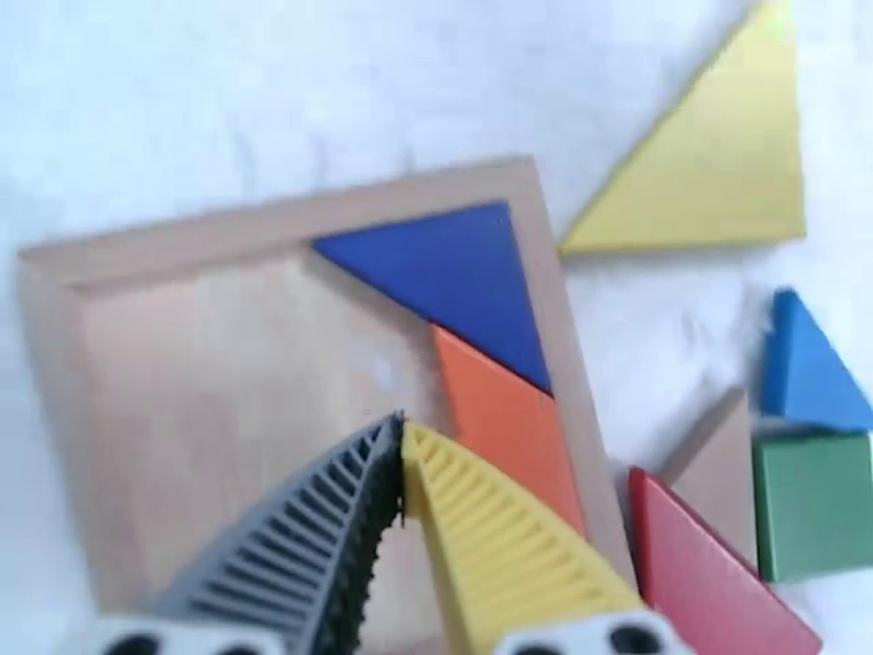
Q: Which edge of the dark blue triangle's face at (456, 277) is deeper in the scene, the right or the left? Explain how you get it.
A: Normal (right, down, forward): [0.13, 0.02, -0.99]
Result: The right edge
